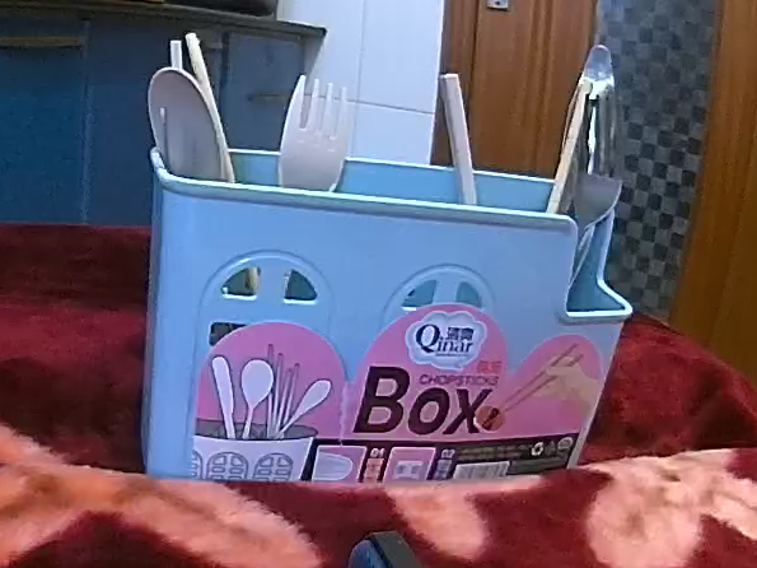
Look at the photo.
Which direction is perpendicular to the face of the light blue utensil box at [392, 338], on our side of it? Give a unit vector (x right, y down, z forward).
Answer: [0.30, 0.34, -0.89]
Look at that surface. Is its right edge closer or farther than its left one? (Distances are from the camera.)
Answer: farther
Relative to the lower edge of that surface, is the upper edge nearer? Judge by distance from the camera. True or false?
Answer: true
